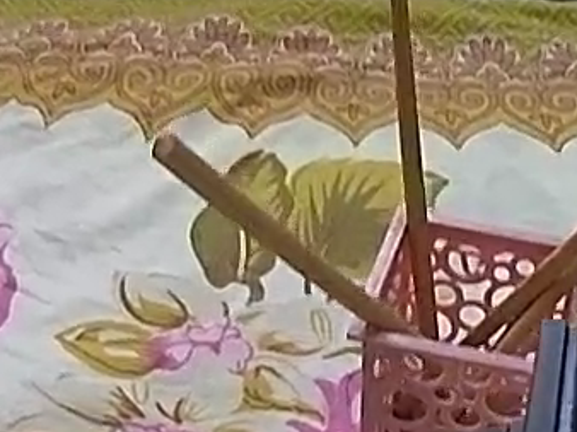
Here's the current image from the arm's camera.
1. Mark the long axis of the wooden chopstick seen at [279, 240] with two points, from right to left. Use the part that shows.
[405, 338] and [156, 138]
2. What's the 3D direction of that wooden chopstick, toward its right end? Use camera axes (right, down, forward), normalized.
x=0.55, y=0.45, z=0.70
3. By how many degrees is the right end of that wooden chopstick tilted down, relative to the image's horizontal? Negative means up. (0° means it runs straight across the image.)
39
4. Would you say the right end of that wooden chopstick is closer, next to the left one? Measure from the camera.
no
